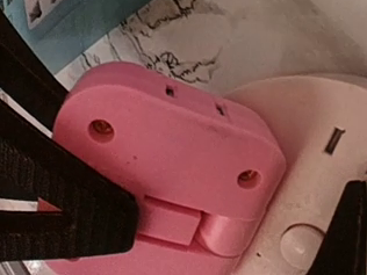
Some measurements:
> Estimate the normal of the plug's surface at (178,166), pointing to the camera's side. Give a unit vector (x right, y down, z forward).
x=0.08, y=0.54, z=-0.84
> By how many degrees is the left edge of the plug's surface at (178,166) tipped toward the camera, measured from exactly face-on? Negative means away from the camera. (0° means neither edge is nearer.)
6
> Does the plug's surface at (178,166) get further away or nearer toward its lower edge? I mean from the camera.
Further away
